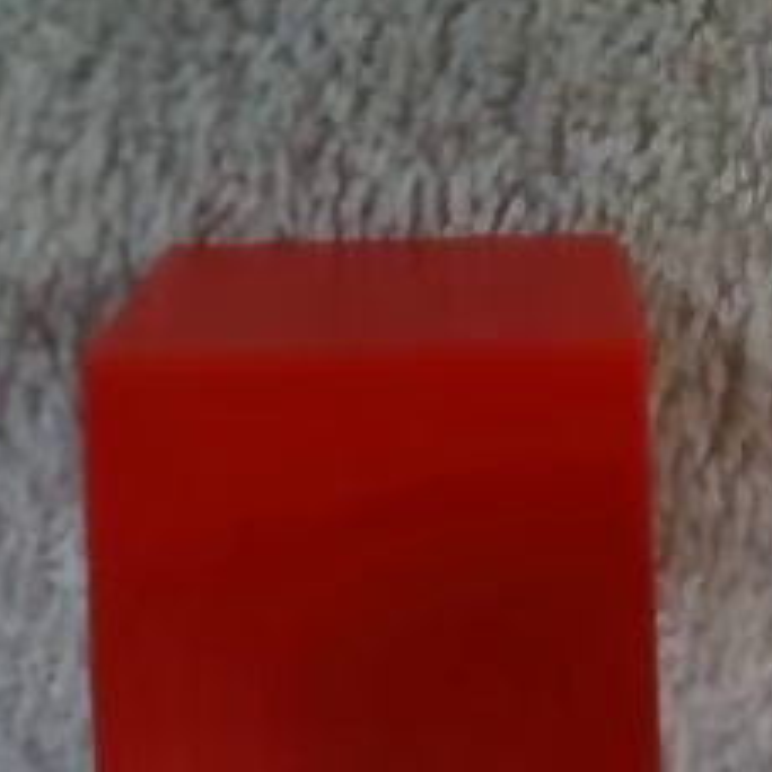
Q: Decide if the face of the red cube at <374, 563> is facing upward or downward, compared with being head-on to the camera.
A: down
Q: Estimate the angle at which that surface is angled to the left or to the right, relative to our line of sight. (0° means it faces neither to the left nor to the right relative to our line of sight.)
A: 3 degrees left
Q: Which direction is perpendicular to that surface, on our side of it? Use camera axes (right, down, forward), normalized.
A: [-0.04, 0.25, -0.97]
